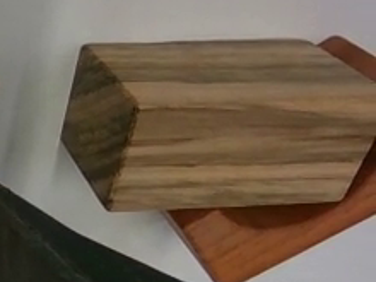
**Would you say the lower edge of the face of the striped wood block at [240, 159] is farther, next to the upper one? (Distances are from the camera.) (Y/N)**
Y

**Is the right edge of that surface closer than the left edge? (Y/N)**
N

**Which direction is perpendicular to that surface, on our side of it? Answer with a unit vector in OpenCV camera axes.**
[0.47, 0.53, -0.71]

